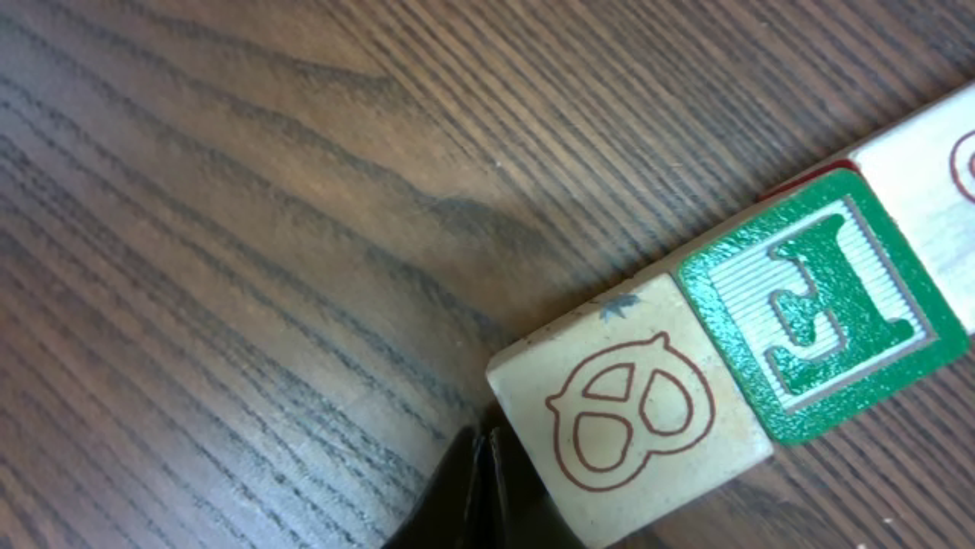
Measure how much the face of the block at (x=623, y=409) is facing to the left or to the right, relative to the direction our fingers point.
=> Left by 6 degrees
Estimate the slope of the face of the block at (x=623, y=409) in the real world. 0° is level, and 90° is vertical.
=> 4 degrees
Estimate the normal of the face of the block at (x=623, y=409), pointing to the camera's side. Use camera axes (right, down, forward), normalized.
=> (-0.10, -0.01, -1.00)
